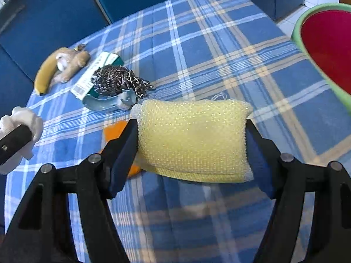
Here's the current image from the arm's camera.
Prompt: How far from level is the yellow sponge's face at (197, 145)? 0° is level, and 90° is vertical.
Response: 23°

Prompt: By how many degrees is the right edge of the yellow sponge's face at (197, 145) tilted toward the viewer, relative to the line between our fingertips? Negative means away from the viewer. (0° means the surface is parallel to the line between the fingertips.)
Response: 8

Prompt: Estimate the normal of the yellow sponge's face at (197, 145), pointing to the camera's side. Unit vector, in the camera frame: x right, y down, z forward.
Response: x=-0.22, y=-0.05, z=-0.97

